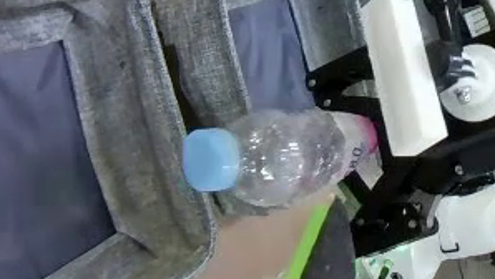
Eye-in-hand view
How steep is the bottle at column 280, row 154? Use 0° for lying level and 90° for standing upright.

19°

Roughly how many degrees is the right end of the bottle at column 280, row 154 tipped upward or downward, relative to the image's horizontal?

11° upward

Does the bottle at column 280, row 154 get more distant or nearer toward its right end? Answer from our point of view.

more distant

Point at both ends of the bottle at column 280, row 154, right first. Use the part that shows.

column 376, row 136 and column 183, row 172

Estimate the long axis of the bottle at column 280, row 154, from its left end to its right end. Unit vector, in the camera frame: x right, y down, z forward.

(0.84, -0.13, 0.53)

